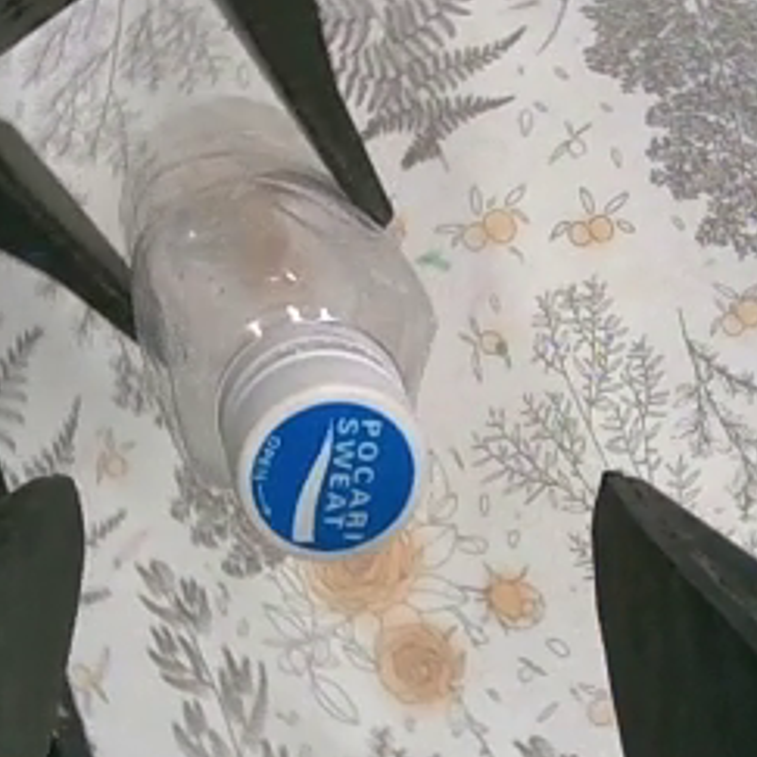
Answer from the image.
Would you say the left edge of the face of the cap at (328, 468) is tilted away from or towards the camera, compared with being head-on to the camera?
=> Towards.
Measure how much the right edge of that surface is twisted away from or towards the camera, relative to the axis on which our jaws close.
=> 9 deg away.
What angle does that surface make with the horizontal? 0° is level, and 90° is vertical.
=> 27 deg.
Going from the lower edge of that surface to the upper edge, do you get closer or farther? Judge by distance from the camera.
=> Closer.
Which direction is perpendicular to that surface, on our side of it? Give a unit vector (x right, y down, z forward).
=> x=0.17, y=0.30, z=-0.94
